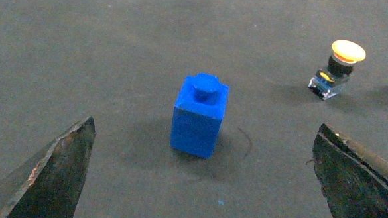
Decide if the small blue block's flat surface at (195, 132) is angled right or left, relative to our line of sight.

Left

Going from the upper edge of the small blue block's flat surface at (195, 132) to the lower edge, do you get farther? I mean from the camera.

Yes

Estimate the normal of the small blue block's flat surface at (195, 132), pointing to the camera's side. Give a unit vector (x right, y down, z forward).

[-0.23, 0.72, -0.65]

